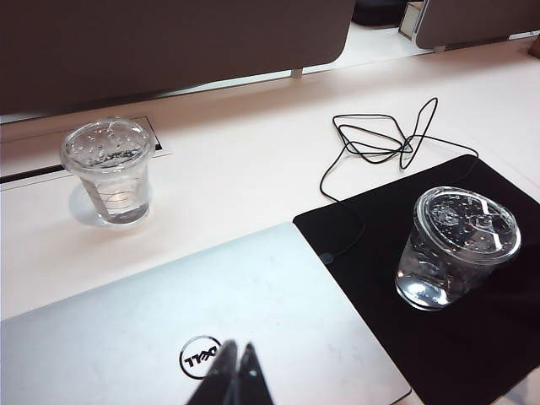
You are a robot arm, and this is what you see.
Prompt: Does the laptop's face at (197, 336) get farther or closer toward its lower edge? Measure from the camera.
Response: closer

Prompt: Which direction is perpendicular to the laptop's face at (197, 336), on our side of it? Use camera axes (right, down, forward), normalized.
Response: [0.09, -0.69, -0.72]

